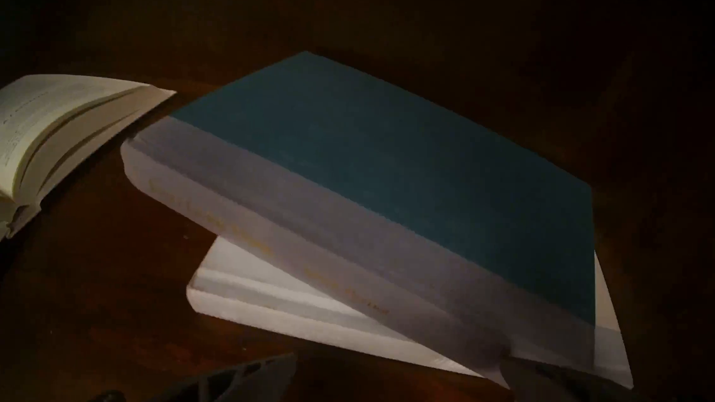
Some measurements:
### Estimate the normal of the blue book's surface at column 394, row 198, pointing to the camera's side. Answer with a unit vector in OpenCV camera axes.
[0.13, -0.71, -0.69]

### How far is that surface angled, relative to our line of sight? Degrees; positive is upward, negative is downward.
47

